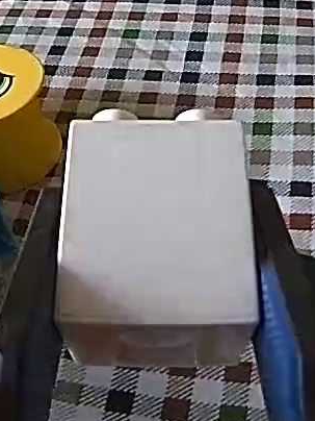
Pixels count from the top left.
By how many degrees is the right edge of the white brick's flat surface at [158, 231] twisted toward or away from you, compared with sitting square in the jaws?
1° toward me
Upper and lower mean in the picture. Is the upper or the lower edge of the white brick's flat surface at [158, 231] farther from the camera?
the upper edge
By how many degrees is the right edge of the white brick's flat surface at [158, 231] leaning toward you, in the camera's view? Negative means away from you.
0
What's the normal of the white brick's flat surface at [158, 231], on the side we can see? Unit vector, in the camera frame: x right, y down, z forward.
[-0.01, -0.41, -0.91]
